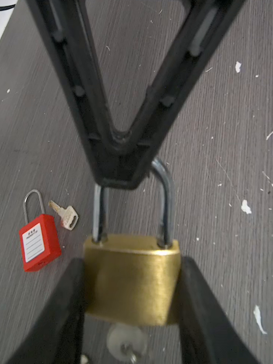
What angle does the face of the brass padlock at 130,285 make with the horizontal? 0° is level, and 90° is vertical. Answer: 35°
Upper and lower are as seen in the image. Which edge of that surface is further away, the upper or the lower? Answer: Lower
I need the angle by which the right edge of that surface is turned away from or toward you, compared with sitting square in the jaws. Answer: Toward by 6°
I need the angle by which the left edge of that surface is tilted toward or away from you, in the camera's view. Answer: Away by 6°
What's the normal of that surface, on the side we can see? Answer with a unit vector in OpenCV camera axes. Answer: (-0.06, 0.24, -0.97)
